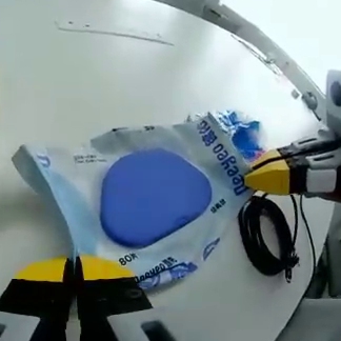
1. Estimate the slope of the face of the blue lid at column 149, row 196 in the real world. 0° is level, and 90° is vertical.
5 deg
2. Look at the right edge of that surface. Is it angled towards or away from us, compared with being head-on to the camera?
away from us
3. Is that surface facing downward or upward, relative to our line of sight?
upward
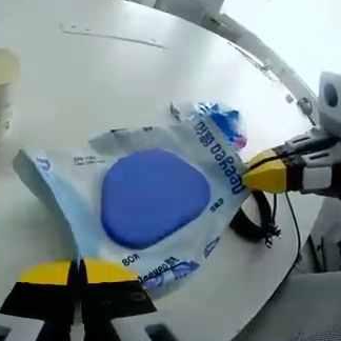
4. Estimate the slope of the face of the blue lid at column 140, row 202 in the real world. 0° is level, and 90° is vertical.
4 deg
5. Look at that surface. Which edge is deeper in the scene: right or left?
the right edge
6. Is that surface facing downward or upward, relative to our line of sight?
upward
